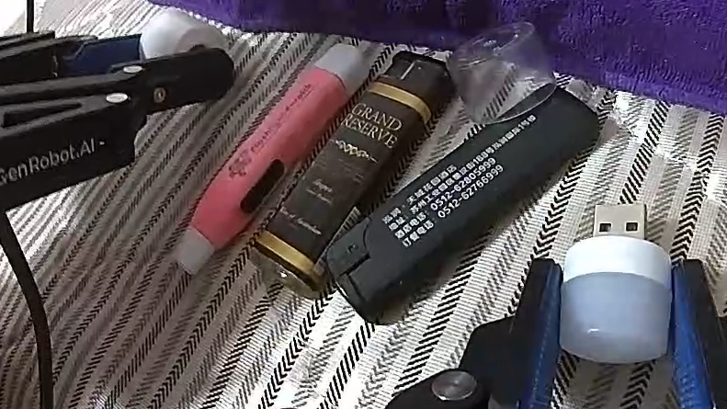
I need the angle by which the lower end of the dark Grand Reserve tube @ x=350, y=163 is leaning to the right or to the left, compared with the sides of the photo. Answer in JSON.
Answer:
{"direction": "left", "degrees": 38}
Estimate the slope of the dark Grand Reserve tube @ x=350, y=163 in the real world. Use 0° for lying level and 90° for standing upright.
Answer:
1°
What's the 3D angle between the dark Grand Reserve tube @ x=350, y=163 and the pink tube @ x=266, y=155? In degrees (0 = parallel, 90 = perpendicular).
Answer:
3°
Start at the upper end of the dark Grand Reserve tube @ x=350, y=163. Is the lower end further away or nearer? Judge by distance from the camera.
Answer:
nearer
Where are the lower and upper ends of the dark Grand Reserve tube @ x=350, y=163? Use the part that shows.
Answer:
x=269, y=272 and x=437, y=58
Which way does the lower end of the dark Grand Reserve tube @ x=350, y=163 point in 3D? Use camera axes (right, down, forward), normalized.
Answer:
x=-0.59, y=0.76, z=-0.26
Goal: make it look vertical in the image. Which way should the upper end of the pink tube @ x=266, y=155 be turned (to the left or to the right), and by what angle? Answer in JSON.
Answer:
{"turn": "left", "degrees": 40}
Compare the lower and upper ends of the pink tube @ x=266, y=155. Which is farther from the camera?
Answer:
upper
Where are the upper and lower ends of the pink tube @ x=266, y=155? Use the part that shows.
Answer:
x=361, y=51 and x=181, y=266
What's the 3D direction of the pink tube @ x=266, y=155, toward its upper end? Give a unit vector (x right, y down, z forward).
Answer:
x=0.61, y=-0.76, z=0.22
